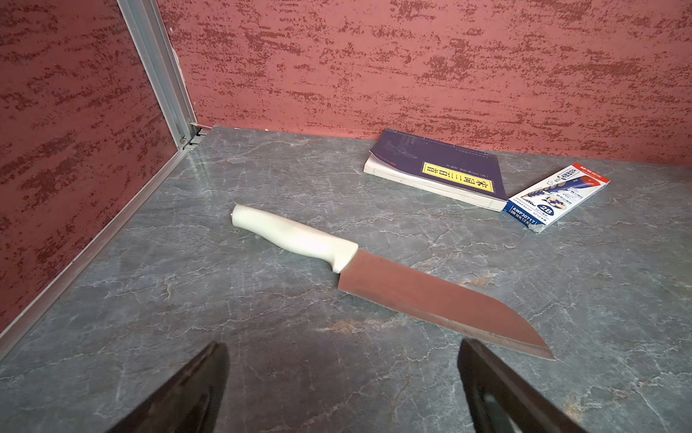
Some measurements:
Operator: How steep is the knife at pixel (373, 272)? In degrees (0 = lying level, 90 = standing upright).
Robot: 6°
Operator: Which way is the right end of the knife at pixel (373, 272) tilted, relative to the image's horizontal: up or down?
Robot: Down
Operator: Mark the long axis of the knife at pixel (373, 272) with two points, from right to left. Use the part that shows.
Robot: (555, 353) and (232, 210)
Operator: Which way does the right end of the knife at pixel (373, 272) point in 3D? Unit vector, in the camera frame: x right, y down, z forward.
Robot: x=0.93, y=0.36, z=-0.13
